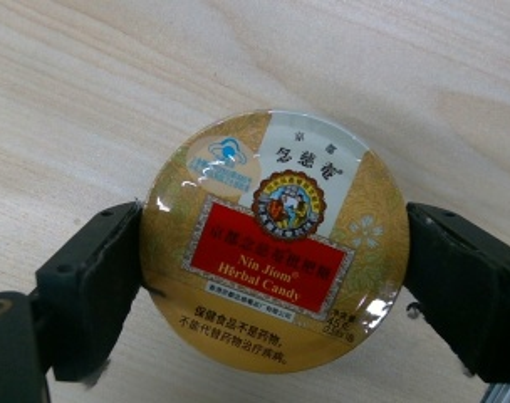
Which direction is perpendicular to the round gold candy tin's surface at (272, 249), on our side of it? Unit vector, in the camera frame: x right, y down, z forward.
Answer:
x=0.01, y=0.14, z=-0.99
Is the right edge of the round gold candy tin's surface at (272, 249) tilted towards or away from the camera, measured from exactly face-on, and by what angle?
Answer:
Away by 4 deg
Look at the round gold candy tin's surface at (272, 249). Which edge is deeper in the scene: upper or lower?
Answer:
Lower
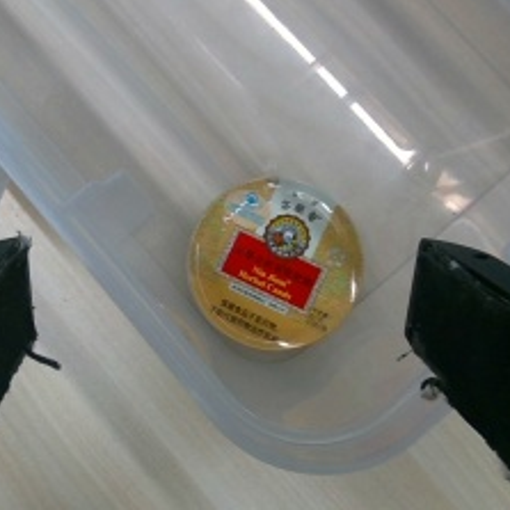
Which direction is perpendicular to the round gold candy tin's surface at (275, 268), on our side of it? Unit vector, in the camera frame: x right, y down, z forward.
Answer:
x=0.10, y=-0.02, z=-0.99
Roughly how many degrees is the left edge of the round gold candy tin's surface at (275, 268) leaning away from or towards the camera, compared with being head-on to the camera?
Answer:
Towards by 8 deg
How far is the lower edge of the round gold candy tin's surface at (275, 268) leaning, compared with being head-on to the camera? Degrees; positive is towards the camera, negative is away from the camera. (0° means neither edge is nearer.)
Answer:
0
